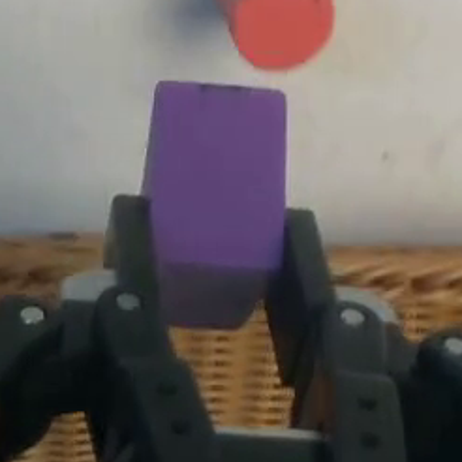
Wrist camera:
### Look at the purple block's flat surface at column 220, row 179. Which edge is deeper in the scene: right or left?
The right edge

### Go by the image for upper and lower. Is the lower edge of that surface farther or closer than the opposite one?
Closer

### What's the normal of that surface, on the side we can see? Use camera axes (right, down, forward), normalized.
(0.16, -0.51, -0.84)

